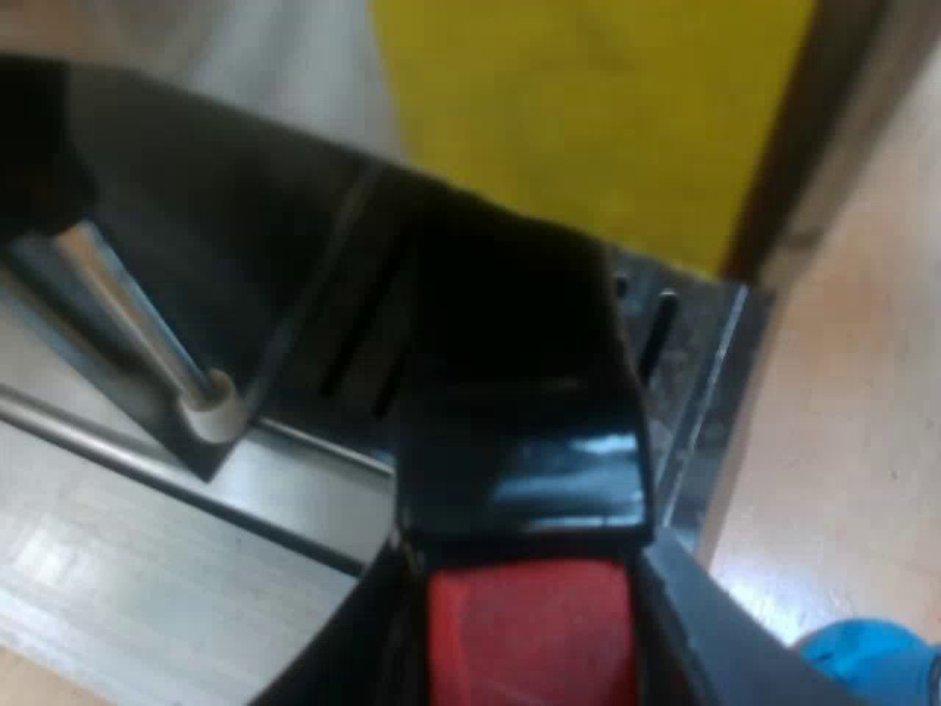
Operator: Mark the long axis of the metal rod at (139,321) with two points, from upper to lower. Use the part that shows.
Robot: (67,229) and (207,406)
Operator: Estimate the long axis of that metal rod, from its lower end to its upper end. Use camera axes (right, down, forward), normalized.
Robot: (0.00, -0.41, -0.91)
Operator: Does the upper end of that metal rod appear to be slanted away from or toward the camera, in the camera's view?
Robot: Toward.
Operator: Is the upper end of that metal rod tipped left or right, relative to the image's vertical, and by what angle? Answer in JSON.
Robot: {"direction": "left", "degrees": 38}
